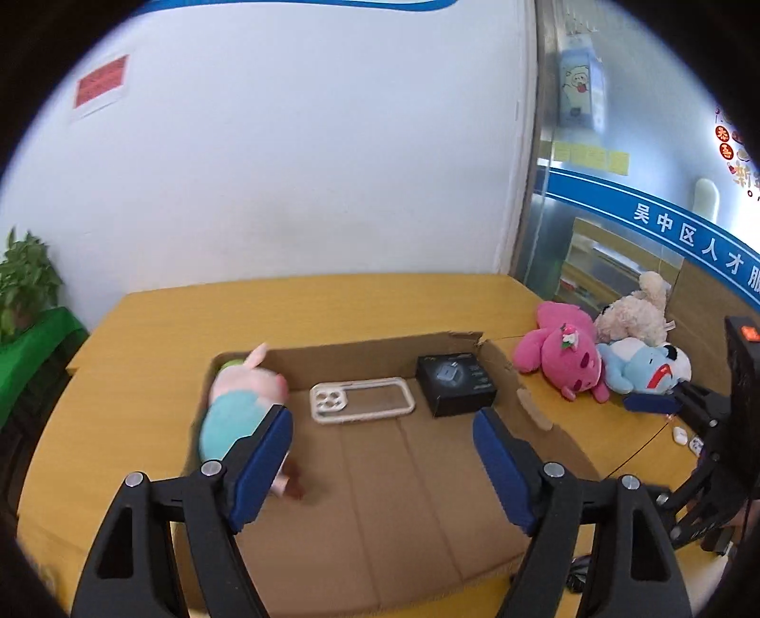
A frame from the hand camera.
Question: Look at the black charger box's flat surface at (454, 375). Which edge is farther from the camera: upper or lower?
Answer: Upper.

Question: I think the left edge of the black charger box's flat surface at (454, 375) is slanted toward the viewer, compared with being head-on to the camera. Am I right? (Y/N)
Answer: Y

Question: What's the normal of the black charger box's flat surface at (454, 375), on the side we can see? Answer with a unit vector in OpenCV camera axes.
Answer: (0.07, -0.88, -0.48)

